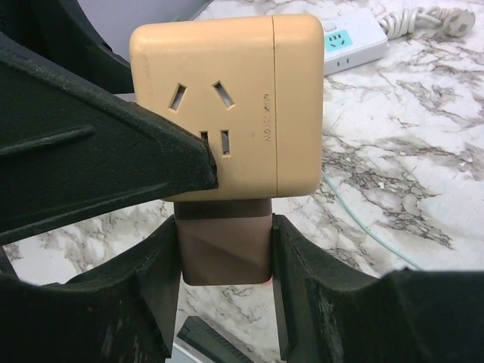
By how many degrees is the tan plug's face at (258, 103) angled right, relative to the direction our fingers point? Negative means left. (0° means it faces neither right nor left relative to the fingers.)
0

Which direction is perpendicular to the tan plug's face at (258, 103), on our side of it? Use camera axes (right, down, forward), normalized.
[-0.02, 0.27, -0.96]

